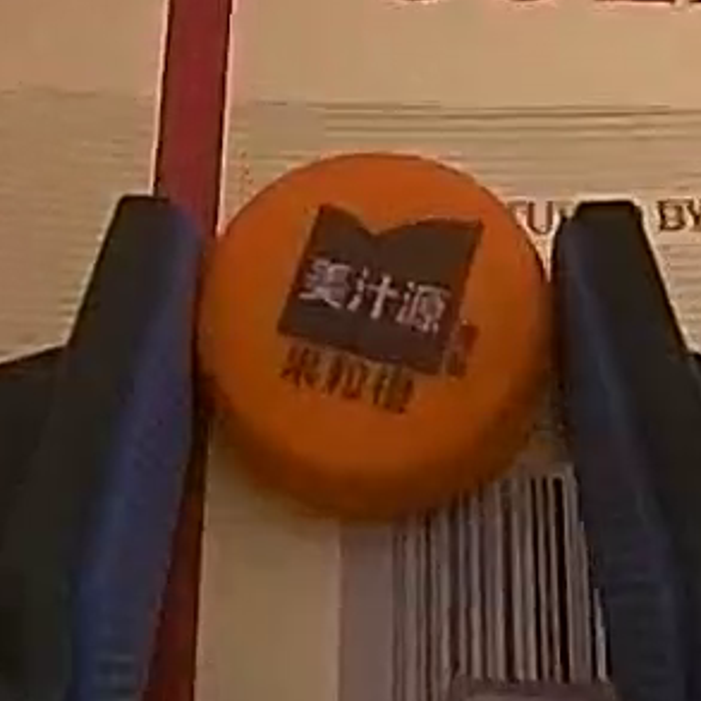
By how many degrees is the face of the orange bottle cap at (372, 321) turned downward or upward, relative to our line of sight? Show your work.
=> Normal (right, down, forward): x=-0.05, y=-0.25, z=-0.97
Result: 15° up
